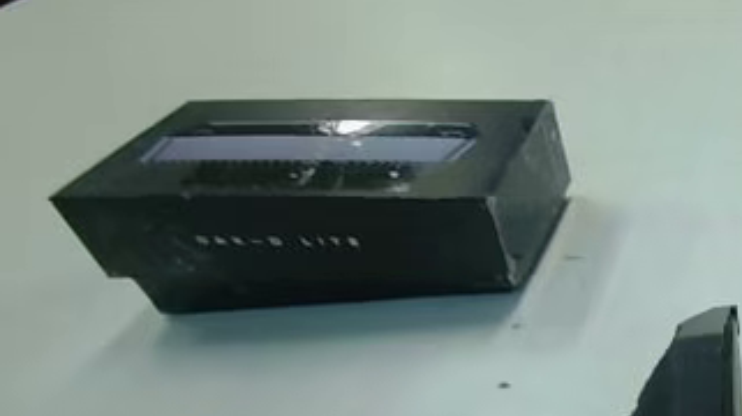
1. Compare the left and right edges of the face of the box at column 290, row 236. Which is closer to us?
right
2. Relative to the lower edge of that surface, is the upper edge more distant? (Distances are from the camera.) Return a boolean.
false
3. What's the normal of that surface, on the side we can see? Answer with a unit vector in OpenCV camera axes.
[-0.47, 0.46, -0.76]
